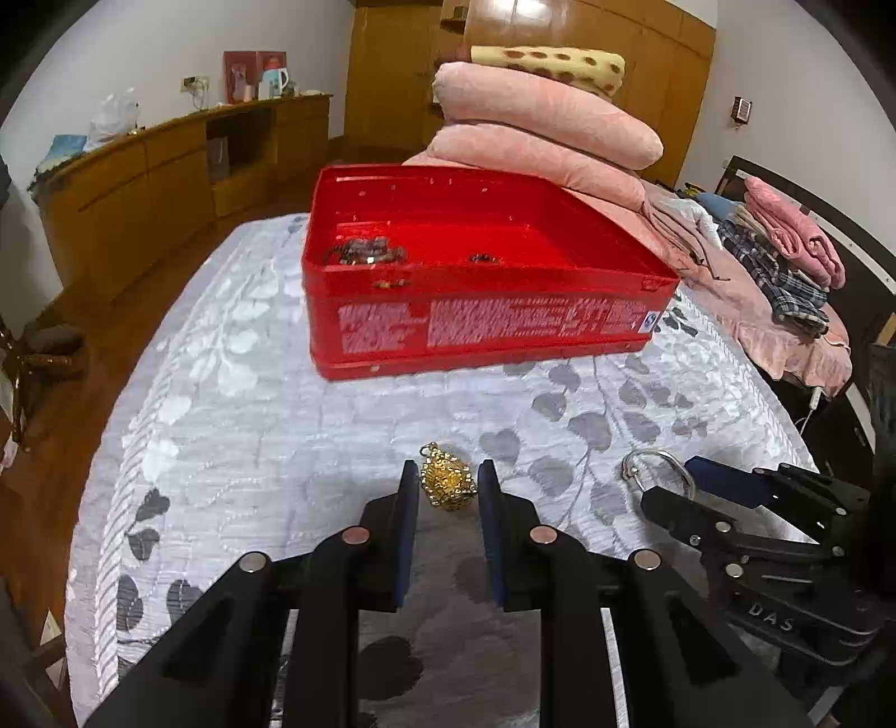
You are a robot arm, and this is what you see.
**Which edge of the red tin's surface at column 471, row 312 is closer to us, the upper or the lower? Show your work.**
Normal (right, down, forward): (0.26, 0.69, -0.67)
Result: Upper.

